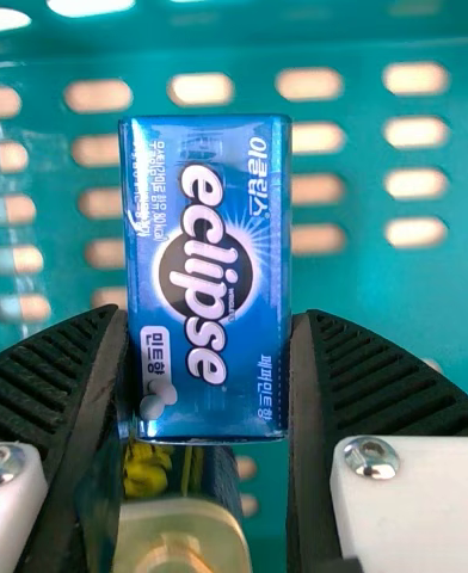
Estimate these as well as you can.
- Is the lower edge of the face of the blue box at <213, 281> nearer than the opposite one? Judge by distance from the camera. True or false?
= False
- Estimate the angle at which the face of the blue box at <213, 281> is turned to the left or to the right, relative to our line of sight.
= 4 degrees left
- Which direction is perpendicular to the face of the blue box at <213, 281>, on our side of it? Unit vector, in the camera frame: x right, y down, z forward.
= x=-0.03, y=0.18, z=-0.98
